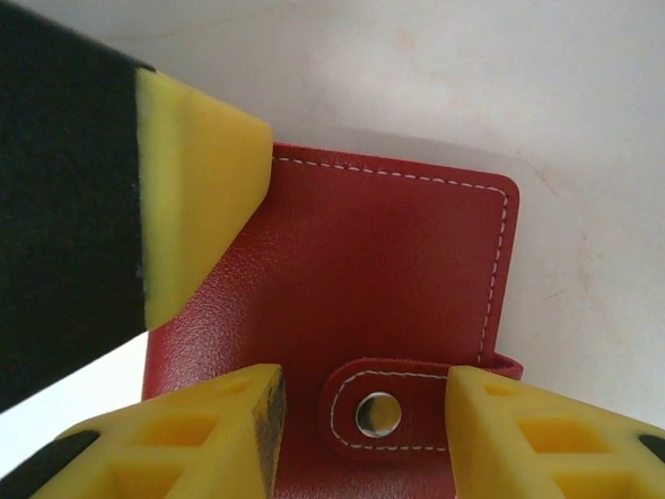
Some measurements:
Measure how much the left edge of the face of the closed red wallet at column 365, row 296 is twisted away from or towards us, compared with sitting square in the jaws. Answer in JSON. {"direction": "towards", "degrees": 3}
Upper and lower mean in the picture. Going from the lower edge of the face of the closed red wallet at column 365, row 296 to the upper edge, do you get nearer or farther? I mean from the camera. nearer
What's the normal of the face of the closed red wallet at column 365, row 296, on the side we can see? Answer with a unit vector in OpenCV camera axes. (-0.02, 0.09, -1.00)
